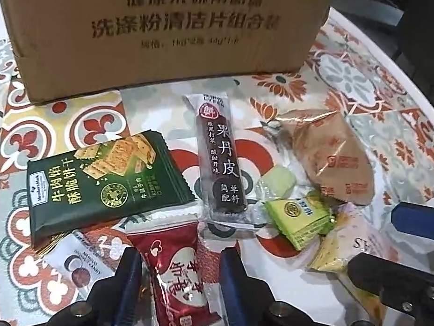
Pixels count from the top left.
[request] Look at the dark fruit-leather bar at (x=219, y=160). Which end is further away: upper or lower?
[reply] upper
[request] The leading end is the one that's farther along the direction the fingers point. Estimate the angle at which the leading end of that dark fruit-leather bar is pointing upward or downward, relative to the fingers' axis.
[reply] 45° up
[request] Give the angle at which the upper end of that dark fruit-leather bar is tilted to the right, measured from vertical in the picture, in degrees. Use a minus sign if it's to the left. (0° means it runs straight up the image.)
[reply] -8
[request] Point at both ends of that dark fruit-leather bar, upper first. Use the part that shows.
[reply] (x=207, y=91) and (x=228, y=229)
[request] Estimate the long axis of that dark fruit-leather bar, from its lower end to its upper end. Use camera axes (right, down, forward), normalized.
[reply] [-0.12, -0.83, 0.55]
